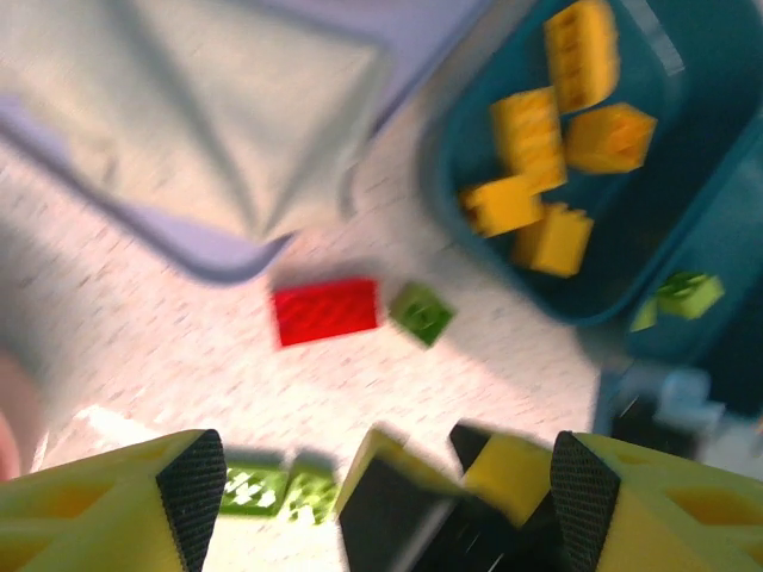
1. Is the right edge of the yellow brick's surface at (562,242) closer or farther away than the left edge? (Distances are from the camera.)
Farther away
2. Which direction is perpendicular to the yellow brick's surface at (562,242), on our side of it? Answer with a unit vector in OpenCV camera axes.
x=0.32, y=0.14, z=-0.94
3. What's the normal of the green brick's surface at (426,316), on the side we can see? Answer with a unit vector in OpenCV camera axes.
x=0.23, y=0.14, z=-0.96
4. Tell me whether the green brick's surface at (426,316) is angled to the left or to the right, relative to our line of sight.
To the right
